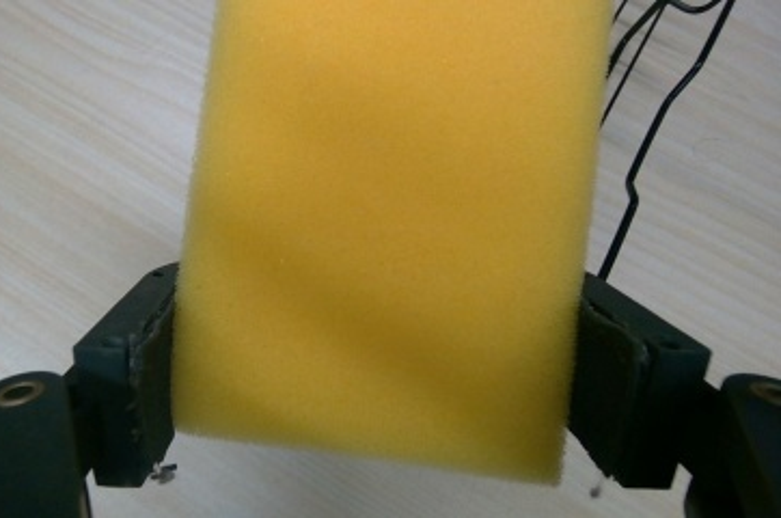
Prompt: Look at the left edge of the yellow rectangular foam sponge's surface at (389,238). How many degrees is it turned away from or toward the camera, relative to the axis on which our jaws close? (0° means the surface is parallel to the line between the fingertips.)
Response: 3° away from the camera.

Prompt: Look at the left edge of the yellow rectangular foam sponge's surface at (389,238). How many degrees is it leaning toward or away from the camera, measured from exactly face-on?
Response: 6° toward the camera.

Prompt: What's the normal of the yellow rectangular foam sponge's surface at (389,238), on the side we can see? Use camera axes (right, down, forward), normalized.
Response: x=0.11, y=0.01, z=-0.99

